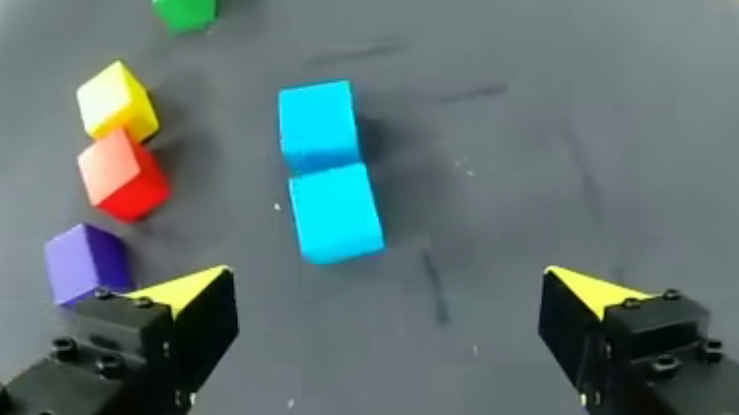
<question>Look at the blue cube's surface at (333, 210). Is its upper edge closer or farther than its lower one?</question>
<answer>Farther</answer>
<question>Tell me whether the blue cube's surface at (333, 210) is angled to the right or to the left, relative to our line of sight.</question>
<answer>Left</answer>
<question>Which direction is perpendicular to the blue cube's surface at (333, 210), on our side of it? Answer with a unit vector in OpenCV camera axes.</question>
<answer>[-0.09, -0.27, -0.96]</answer>
